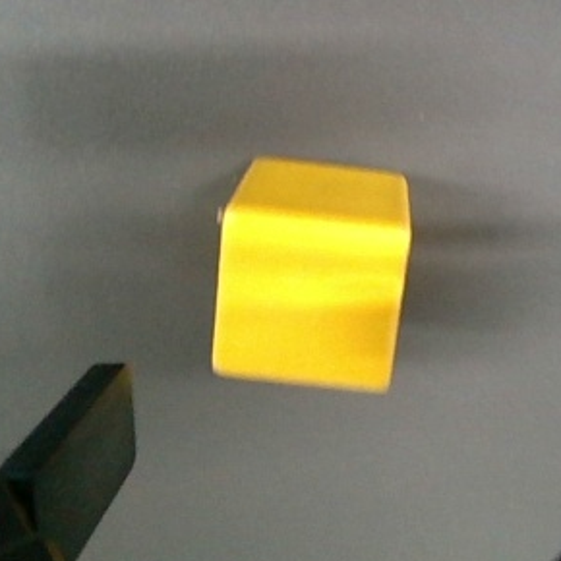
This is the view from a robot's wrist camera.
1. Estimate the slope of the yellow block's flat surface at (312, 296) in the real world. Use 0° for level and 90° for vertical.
2°.
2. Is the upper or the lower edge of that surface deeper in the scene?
The lower edge.
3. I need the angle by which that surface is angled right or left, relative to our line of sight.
Left by 4°.
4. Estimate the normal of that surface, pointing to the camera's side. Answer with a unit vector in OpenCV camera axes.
x=-0.10, y=0.39, z=-0.91
